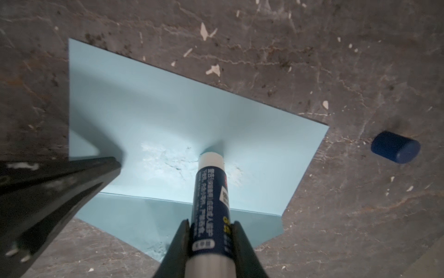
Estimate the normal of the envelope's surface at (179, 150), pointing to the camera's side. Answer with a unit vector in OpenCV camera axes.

x=0.22, y=0.37, z=-0.90

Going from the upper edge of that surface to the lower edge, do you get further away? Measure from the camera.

Yes.

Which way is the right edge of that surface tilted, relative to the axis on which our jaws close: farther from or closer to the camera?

Farther from the camera.

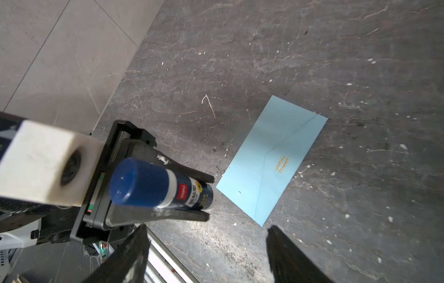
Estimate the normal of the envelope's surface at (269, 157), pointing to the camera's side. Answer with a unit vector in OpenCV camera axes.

x=-0.30, y=-0.27, z=-0.92

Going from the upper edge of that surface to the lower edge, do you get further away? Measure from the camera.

No.

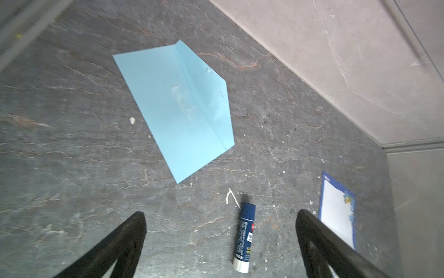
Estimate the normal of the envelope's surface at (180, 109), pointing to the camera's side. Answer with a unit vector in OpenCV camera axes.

x=0.44, y=-0.18, z=-0.88

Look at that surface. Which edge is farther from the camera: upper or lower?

The upper edge.

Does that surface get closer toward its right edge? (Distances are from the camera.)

No.

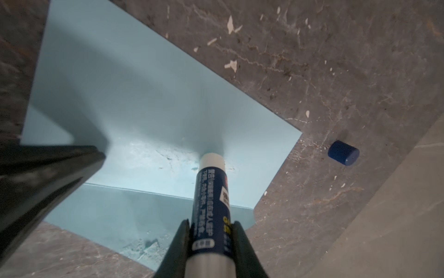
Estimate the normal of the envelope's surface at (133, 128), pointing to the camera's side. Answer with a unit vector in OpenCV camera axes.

x=0.41, y=0.41, z=-0.81

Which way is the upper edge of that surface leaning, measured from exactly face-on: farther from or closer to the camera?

Closer to the camera.

